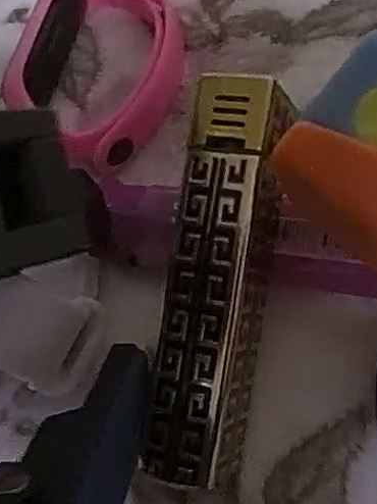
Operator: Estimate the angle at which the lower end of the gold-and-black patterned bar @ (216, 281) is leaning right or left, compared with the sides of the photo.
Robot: 8 degrees left
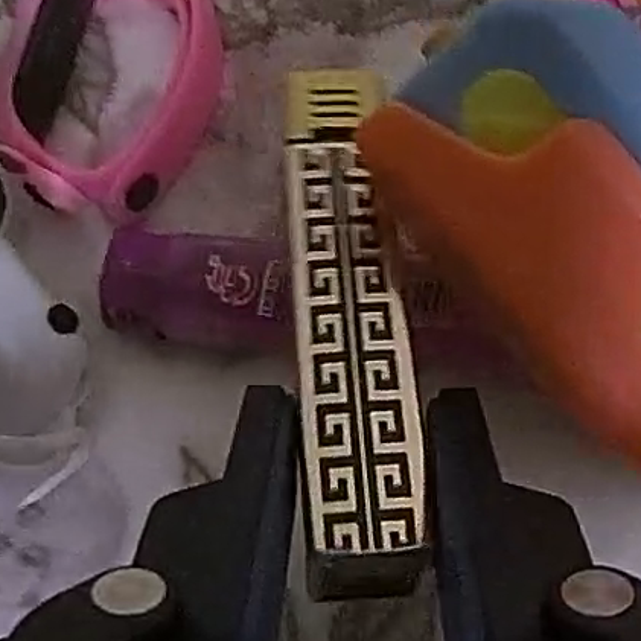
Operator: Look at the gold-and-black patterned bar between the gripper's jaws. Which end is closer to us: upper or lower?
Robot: lower
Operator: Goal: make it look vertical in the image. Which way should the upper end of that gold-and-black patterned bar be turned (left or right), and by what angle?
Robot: turn it 8 degrees right
